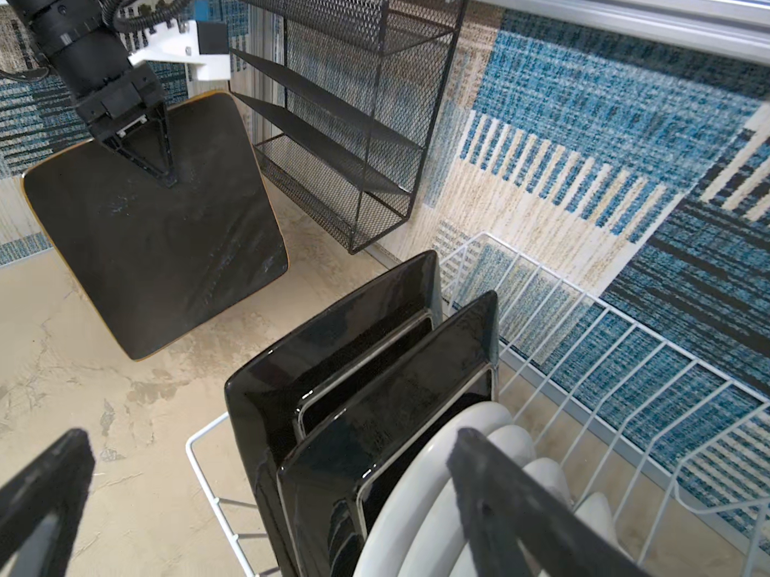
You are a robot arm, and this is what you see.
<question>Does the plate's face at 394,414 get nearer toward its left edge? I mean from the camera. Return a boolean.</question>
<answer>true</answer>
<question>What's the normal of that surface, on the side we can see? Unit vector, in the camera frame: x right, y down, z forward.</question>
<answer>[0.68, 0.03, -0.73]</answer>
